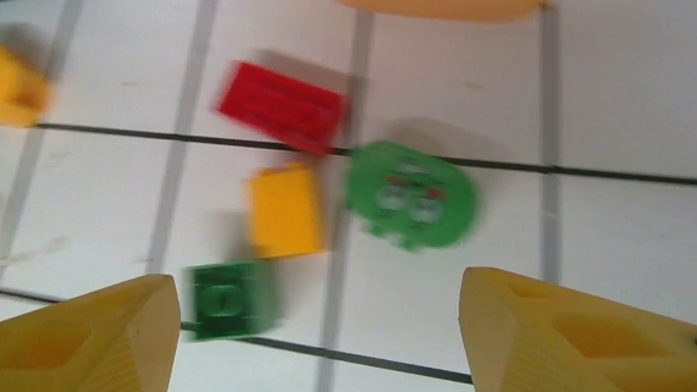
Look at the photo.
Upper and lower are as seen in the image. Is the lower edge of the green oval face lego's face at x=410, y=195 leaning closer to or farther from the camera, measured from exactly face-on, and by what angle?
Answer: Closer by 7 degrees
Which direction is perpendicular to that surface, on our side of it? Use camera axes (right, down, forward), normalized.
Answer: x=-0.12, y=-0.12, z=-0.99
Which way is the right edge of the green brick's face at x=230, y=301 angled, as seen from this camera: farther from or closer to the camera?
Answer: Closer
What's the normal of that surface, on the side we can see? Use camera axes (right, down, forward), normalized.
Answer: x=-0.14, y=-0.14, z=-0.98
